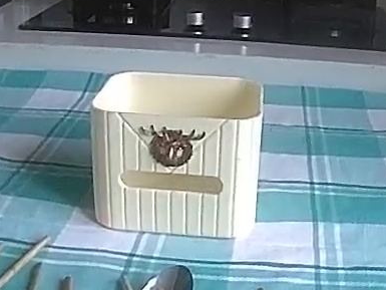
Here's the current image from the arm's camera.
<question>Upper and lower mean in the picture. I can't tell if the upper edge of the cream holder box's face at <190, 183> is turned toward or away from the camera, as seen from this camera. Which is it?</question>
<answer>Toward the camera.</answer>
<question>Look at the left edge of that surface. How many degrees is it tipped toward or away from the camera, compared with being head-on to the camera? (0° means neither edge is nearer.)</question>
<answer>Away from the camera by 7°.</answer>
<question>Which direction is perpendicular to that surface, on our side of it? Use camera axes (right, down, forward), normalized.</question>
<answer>[-0.11, 0.41, -0.91]</answer>
